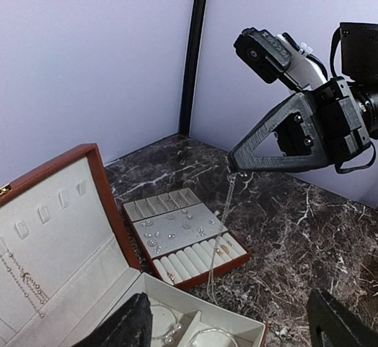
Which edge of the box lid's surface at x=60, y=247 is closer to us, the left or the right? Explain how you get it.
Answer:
Normal (right, down, forward): [0.87, 0.05, -0.49]
Result: The left edge
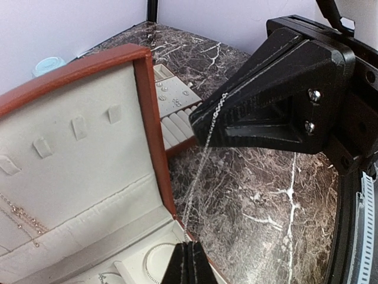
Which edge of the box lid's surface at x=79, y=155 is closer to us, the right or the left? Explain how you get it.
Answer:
Normal (right, down, forward): [0.62, 0.51, -0.60]
Result: The left edge
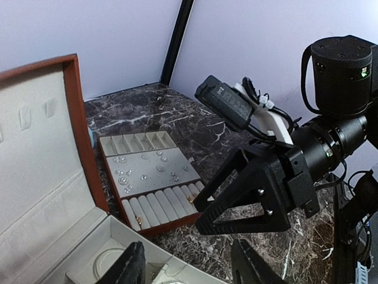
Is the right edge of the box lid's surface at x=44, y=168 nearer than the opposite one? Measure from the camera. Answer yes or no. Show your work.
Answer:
Normal (right, down, forward): [0.91, 0.23, -0.34]
Result: No
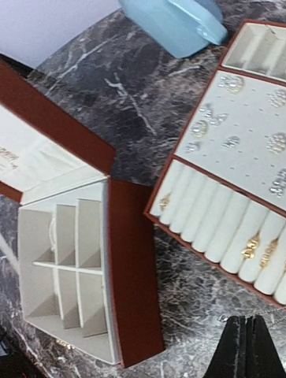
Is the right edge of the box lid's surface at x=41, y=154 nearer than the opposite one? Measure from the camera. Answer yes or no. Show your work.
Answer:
Normal (right, down, forward): [-0.17, 0.90, -0.41]
Result: Yes
